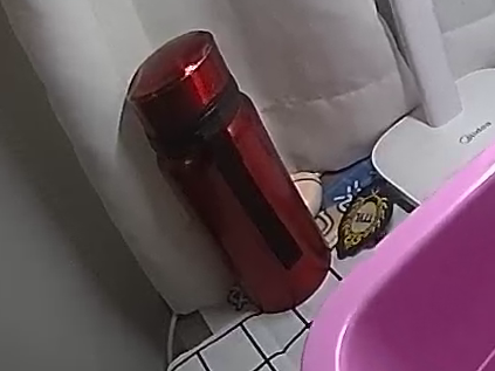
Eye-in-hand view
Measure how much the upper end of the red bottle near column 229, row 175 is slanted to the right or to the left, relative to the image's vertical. Left by 31°
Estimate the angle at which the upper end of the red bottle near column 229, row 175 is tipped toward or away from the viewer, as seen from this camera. Toward by 26°
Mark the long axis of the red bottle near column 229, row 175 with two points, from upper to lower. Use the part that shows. column 160, row 47 and column 309, row 298
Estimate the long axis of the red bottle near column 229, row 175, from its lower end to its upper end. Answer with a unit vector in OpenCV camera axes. [-0.50, -0.74, -0.45]
